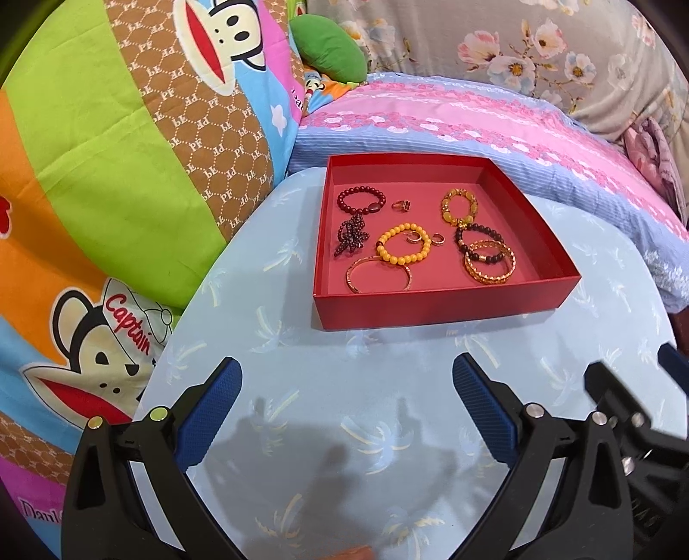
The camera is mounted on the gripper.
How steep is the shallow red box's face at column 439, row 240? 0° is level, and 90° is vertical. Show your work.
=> Normal (right, down, forward): x=-0.08, y=-0.64, z=-0.77
Up: x=-0.07, y=-0.63, z=-0.77
Result: 1 deg
